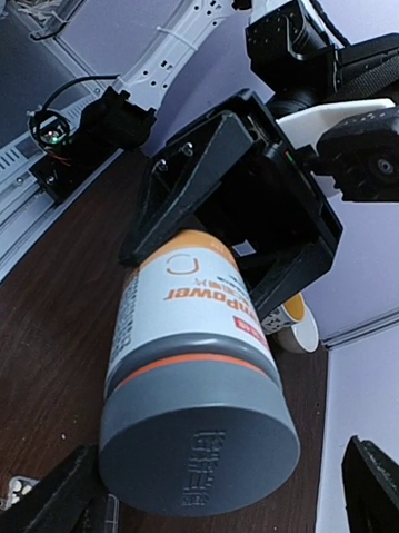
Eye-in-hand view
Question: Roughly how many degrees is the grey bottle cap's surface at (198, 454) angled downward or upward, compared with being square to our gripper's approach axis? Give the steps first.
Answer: Normal (right, down, forward): x=0.08, y=0.41, z=-0.91
Fingers: x=0.05, y=-0.41, z=0.91
Result: 1° down.

